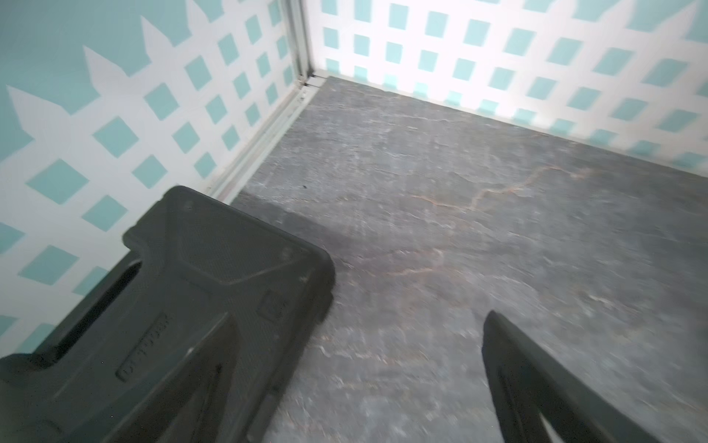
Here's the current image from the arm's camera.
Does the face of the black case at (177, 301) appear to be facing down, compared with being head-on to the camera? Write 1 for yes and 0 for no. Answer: 0
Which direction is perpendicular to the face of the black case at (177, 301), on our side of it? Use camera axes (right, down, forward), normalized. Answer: [0.00, -0.58, -0.82]
